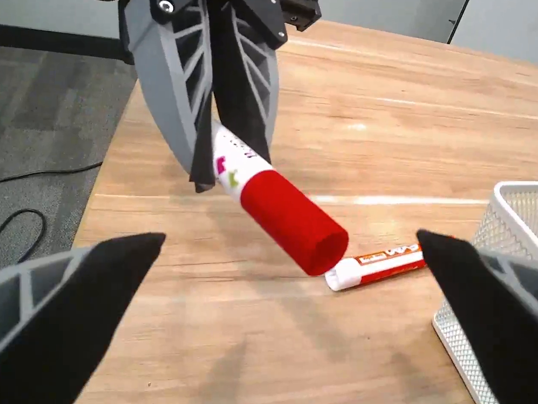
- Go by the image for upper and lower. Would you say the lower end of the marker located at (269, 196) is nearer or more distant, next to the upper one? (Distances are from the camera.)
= nearer
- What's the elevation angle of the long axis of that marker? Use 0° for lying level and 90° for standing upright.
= 8 deg
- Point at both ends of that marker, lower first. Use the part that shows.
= (336, 264) and (203, 130)
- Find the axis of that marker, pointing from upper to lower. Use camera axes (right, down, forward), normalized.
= [0.54, 0.55, -0.63]
